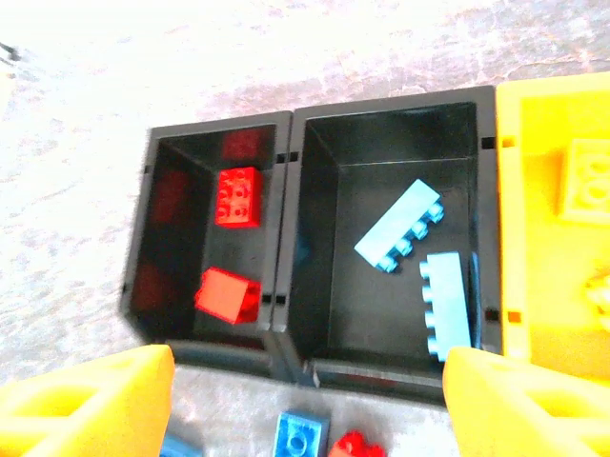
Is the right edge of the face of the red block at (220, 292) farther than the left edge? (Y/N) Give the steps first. Normal (right, down, forward): (-0.37, -0.22, -0.90)
Result: N
